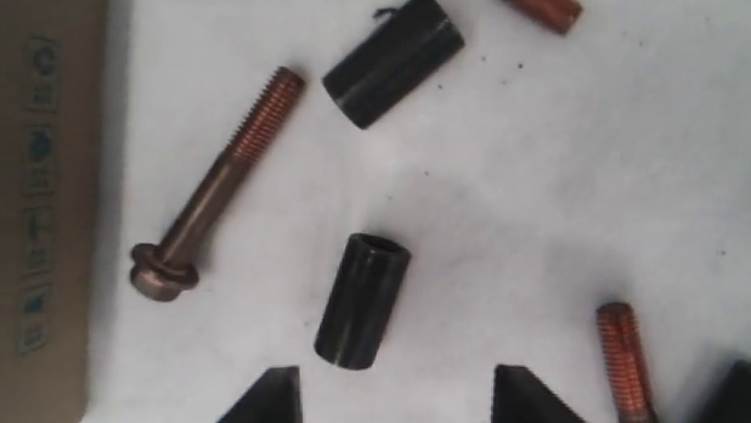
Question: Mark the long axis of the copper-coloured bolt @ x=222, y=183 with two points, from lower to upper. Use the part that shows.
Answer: x=145, y=295 and x=295, y=74

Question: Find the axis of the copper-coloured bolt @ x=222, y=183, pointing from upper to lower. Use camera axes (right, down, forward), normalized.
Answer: x=-0.59, y=0.80, z=0.14

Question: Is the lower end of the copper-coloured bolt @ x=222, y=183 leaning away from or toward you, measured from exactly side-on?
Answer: away from me

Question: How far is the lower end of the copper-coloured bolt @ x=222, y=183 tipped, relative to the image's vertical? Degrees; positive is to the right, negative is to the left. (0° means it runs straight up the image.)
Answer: -34

